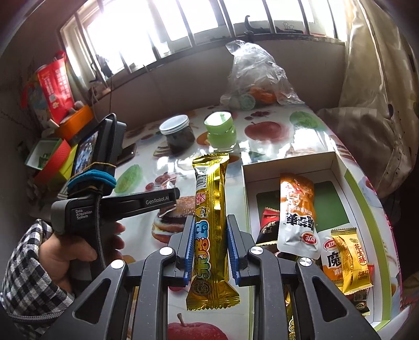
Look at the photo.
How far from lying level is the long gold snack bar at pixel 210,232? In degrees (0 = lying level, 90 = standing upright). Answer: 7°
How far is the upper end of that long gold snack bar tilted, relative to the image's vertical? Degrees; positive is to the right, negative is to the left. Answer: 0
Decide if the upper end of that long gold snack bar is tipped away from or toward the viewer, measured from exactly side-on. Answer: away
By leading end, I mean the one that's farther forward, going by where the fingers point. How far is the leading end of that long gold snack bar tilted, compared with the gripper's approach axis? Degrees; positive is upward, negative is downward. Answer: 37
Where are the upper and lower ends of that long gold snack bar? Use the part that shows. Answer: 210,152 and 209,311
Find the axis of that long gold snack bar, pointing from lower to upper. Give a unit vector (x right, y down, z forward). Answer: [0.00, -0.76, 0.65]
